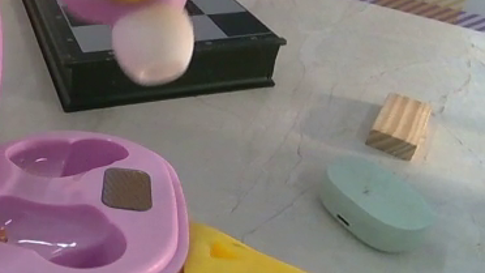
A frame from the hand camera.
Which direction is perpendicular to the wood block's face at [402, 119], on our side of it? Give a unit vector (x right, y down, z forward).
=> x=0.20, y=-0.77, z=-0.61
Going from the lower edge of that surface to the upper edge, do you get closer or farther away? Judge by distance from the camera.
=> farther away
